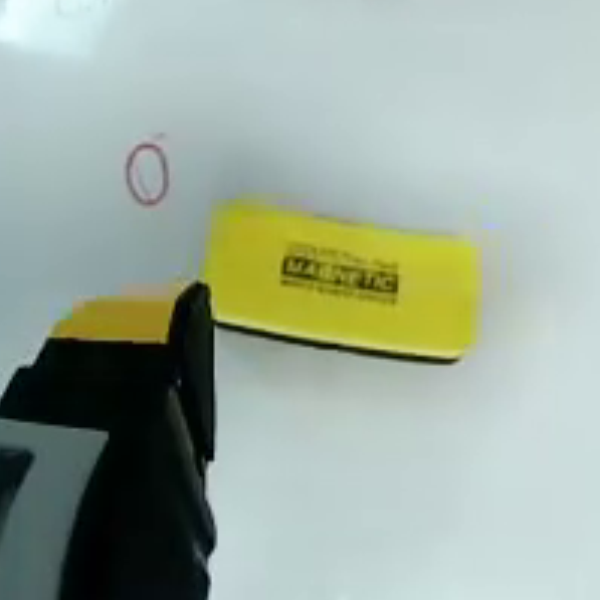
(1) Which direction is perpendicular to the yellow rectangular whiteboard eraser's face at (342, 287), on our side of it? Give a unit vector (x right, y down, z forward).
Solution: [-0.05, -0.22, -0.97]
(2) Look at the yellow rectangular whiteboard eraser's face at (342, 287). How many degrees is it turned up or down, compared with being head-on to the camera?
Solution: up by 14 deg
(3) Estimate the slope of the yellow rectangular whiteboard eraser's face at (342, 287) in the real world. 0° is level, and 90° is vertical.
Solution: 4 deg
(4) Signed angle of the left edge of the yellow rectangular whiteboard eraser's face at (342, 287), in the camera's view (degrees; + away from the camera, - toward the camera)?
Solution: 0
